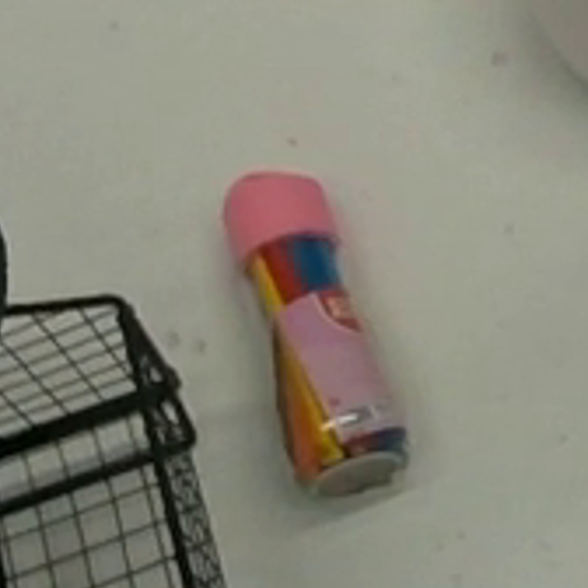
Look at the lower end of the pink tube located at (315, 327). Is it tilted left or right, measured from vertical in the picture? right
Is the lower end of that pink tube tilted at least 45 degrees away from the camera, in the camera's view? no
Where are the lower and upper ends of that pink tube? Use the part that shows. (369, 489) and (262, 169)
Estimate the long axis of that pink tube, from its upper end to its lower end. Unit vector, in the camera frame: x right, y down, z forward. (0.27, 0.82, -0.50)
